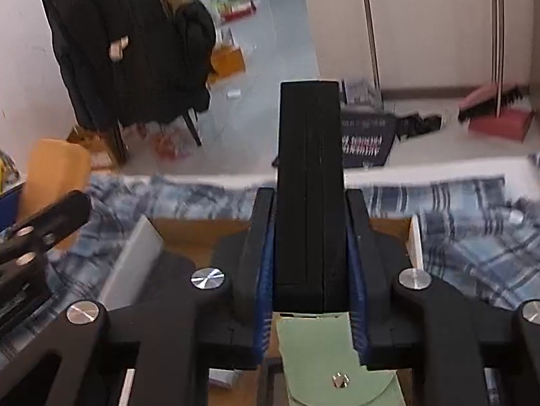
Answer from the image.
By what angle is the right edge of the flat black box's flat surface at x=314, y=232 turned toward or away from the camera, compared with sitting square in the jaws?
4 degrees toward
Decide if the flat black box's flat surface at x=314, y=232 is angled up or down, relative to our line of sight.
Up
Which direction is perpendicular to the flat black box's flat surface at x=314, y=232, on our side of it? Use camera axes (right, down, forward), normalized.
[-0.12, -0.49, -0.86]
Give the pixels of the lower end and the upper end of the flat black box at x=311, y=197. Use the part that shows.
x=313, y=314 and x=308, y=80
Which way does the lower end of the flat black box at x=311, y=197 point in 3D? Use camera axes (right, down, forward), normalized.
[-0.04, 0.88, -0.47]
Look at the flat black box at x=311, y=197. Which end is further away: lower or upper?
Upper
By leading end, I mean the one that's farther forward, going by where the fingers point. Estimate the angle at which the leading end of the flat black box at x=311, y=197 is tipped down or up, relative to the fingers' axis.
32 degrees up
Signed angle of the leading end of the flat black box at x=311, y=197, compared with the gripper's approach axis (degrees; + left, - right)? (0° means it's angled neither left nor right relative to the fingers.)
1
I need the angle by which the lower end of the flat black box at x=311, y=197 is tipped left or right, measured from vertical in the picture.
1 degree right
